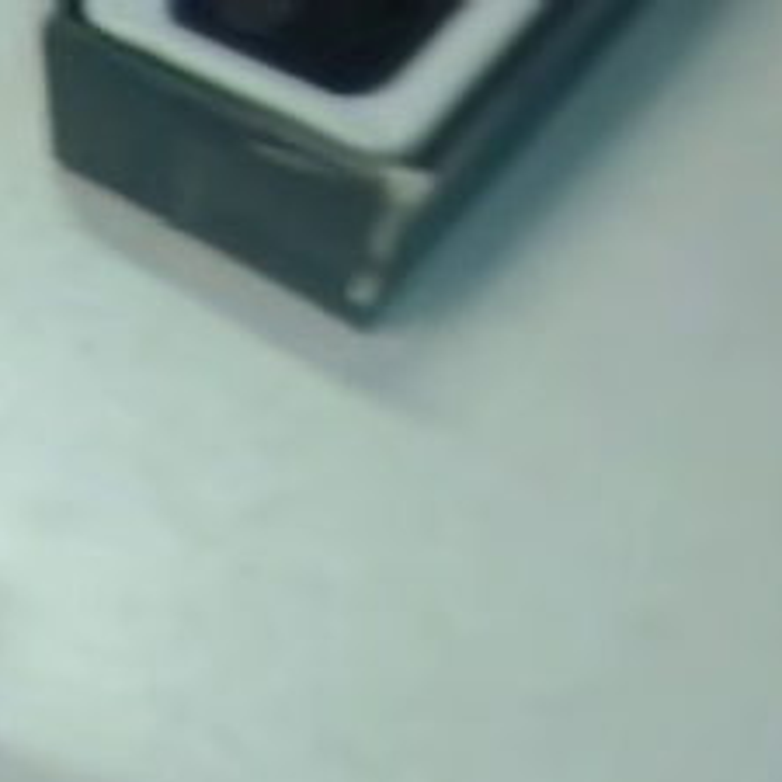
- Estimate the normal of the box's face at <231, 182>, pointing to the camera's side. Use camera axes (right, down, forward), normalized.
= x=-0.53, y=0.61, z=-0.59
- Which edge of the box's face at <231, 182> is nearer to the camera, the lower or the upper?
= the upper edge
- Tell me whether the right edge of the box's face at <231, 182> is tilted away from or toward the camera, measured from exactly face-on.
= toward the camera
